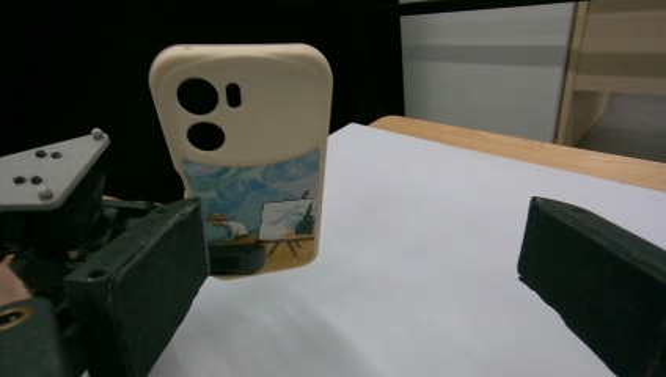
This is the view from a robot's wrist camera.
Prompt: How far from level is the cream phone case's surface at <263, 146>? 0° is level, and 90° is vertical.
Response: 79°.

